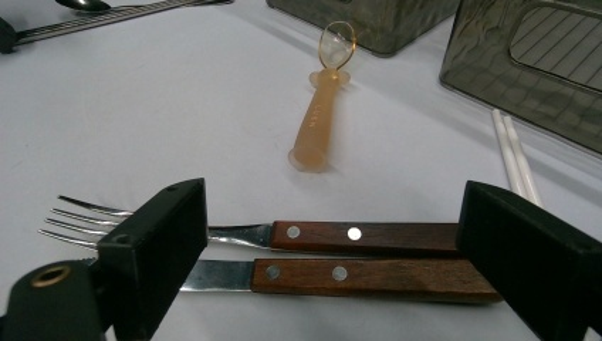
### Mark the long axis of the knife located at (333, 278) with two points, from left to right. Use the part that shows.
(183, 273) and (499, 282)

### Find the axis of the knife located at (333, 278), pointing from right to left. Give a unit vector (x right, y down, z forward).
[-0.99, 0.02, 0.14]

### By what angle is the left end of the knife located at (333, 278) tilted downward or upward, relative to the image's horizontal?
upward by 2°

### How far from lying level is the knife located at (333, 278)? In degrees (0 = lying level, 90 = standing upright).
1°

